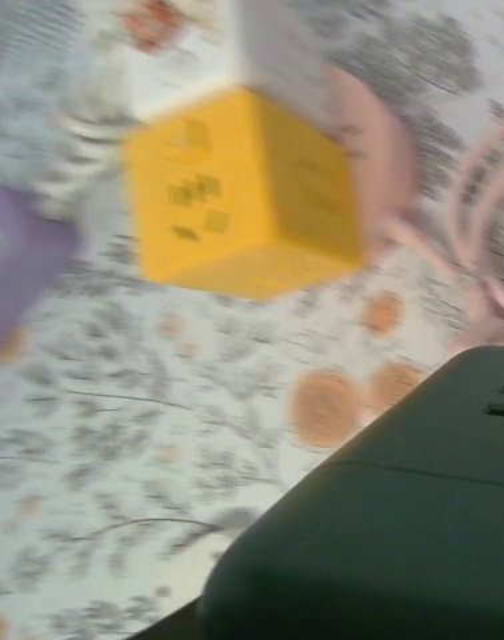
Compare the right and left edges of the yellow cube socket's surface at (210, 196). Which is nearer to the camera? The right edge.
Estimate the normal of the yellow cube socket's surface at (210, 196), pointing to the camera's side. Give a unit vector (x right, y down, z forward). x=-0.66, y=-0.07, z=-0.75
